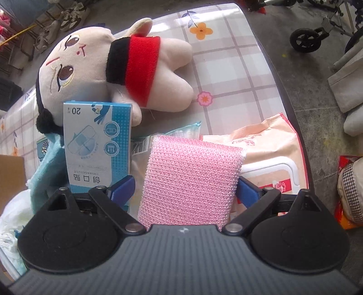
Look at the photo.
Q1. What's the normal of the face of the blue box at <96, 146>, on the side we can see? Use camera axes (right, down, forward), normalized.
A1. [0.19, 0.30, -0.94]

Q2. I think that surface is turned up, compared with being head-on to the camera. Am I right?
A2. No

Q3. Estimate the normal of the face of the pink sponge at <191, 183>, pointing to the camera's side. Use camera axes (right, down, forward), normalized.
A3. [-0.19, -0.11, -0.98]

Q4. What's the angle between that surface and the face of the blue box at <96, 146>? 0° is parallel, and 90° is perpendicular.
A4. 32 degrees

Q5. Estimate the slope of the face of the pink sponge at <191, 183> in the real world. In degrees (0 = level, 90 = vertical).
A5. 3 degrees

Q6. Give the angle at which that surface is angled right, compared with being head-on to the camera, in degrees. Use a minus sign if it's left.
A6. -7

